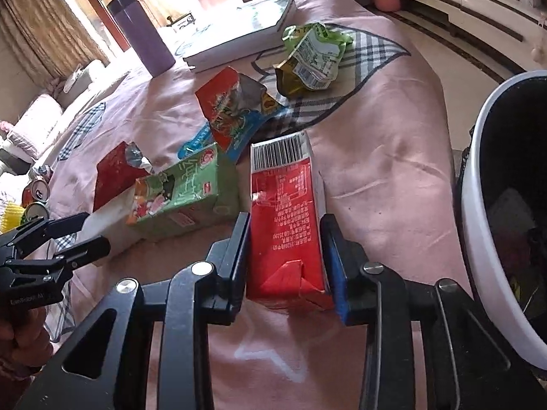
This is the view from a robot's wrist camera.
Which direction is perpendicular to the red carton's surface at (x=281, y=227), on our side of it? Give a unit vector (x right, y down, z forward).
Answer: x=-0.33, y=-0.46, z=-0.82
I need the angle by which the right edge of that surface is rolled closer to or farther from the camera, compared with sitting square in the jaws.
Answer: 18° closer to the camera
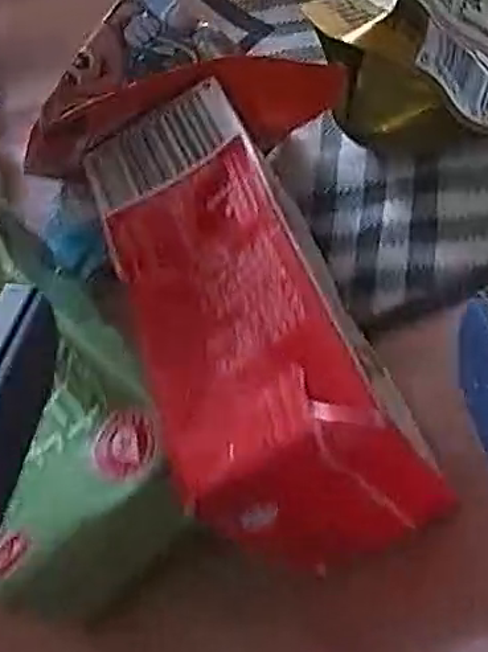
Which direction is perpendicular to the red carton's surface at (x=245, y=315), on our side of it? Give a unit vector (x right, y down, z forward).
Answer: x=-0.44, y=-0.45, z=-0.77
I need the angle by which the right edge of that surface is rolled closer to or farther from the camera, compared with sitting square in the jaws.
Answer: 26° closer to the camera
